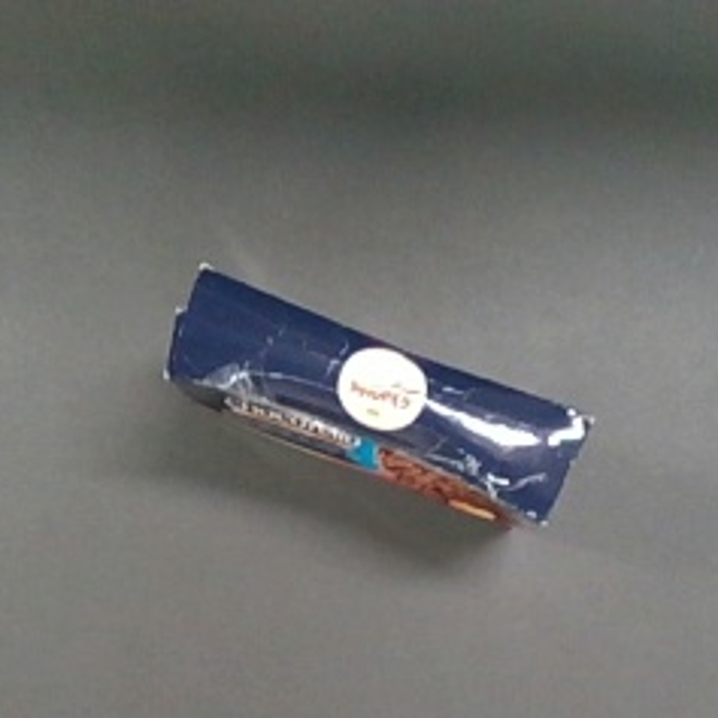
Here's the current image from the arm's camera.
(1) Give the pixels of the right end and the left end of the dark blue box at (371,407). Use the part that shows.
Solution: (564,484) and (173,328)
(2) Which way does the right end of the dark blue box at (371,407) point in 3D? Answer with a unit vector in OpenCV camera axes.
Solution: (0.93, 0.36, -0.10)
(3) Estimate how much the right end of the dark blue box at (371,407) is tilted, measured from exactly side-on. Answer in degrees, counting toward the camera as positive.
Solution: 5
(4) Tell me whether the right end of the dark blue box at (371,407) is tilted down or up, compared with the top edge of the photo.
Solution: Down.
